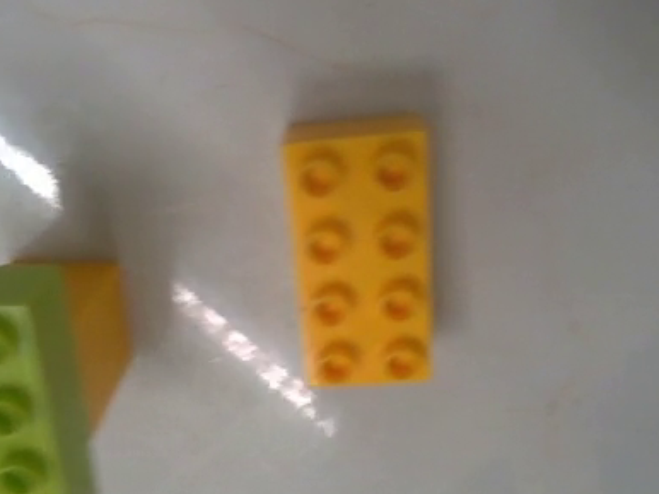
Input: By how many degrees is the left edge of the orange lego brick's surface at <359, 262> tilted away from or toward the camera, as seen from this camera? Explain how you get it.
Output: Normal (right, down, forward): [0.00, 0.34, -0.94]
Result: 2° toward
